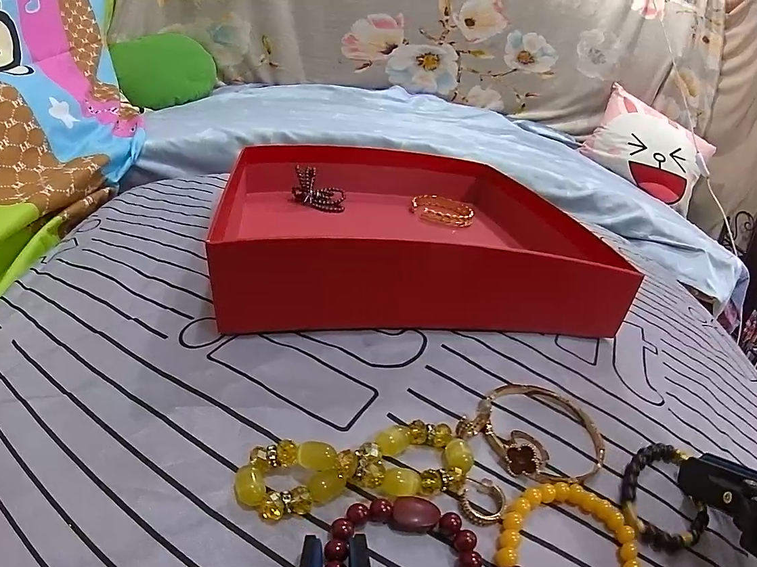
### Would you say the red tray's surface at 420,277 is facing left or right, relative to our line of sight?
Right

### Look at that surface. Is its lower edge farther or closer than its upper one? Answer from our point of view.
Farther

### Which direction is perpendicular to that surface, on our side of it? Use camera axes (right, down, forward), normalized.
(0.21, 0.52, -0.83)

